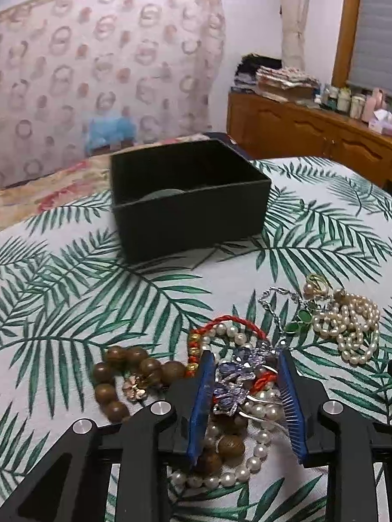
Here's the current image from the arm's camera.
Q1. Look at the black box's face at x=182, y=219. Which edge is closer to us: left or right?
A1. The left edge

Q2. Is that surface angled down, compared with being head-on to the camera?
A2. Yes

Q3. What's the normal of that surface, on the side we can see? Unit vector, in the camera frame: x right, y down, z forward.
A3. x=0.32, y=0.65, z=-0.69

